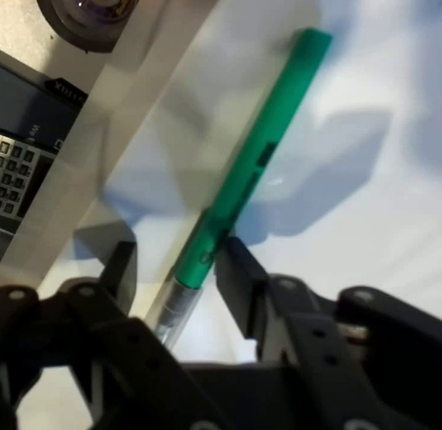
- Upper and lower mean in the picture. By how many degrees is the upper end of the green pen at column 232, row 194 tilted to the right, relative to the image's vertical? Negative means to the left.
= 28
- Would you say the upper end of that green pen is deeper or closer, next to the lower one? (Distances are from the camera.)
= closer
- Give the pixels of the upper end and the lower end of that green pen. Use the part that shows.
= column 320, row 31 and column 156, row 337
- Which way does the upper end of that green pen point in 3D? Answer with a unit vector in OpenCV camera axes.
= (0.43, -0.84, -0.33)
